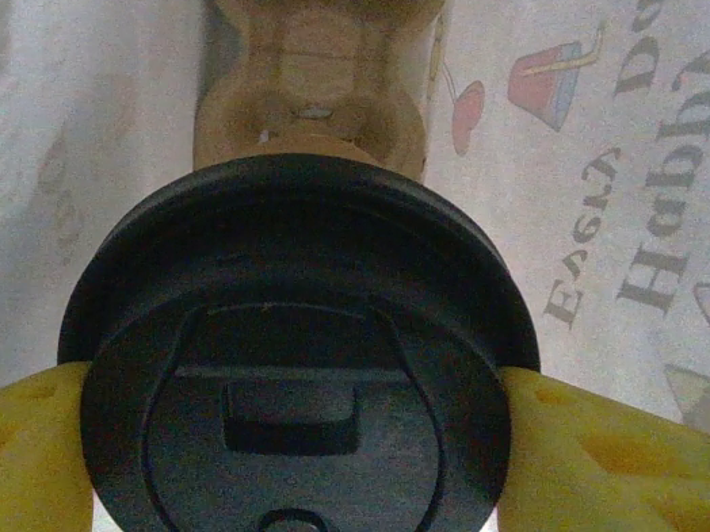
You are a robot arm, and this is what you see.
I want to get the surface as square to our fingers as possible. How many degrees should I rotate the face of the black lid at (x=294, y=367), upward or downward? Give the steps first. Normal (right, down, forward): (0.10, 0.44, -0.89)
Fingers: (-0.09, -0.55, 0.83)
Result: Turn it 7 deg down
